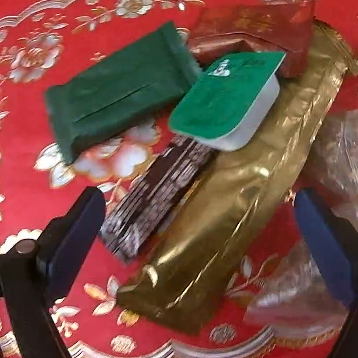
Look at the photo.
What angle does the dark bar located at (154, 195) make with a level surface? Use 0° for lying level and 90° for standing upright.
3°
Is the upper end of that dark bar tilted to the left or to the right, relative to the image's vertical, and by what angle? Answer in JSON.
{"direction": "right", "degrees": 38}
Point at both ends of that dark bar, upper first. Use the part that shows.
(199, 138) and (109, 251)
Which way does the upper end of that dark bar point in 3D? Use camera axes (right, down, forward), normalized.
(0.61, -0.79, 0.02)
